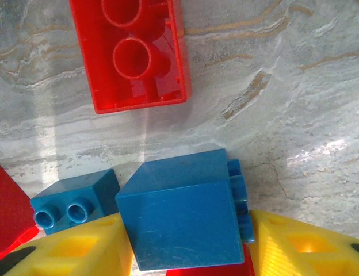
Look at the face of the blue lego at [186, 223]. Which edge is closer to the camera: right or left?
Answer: the right edge
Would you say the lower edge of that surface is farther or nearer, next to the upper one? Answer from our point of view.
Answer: farther
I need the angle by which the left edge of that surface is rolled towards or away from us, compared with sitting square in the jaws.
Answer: 6 degrees away from us
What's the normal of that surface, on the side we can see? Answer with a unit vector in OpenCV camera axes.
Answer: [-0.14, 0.24, -0.96]
